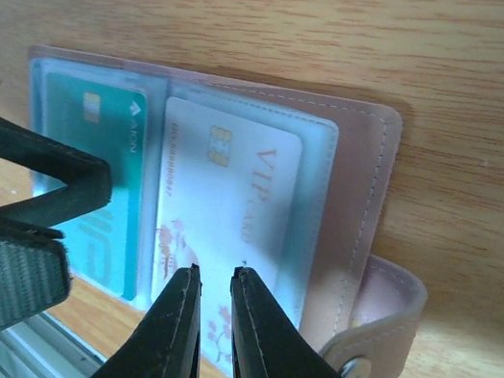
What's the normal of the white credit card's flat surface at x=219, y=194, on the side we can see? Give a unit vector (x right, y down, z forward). x=-0.53, y=0.22, z=-0.82
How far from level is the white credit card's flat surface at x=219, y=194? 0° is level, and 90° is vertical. 3°.
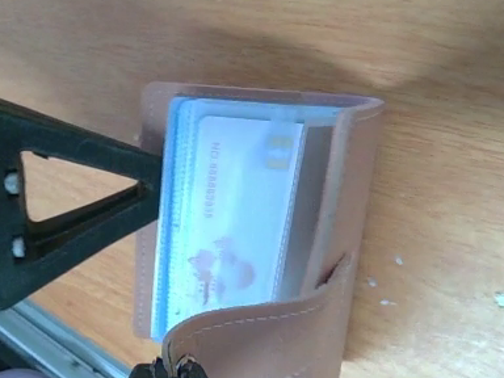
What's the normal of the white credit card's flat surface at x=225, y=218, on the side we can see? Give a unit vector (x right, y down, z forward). x=-0.26, y=0.24, z=-0.94
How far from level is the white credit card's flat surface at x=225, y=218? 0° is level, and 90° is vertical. 16°.
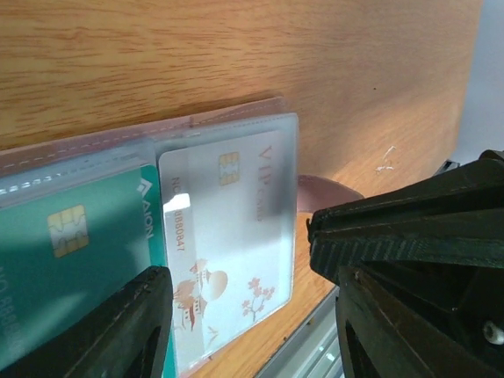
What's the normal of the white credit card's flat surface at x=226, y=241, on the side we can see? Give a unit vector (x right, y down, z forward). x=0.68, y=0.28, z=-0.68
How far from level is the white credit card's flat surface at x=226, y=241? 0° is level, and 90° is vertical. 8°.
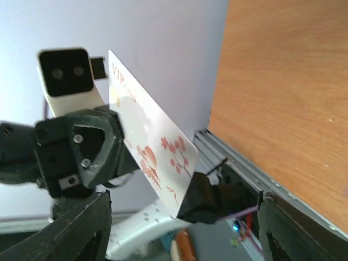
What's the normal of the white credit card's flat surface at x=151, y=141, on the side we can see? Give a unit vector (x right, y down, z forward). x=-0.83, y=0.26, z=-0.50
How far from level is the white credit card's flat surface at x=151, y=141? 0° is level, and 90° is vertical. 23°.
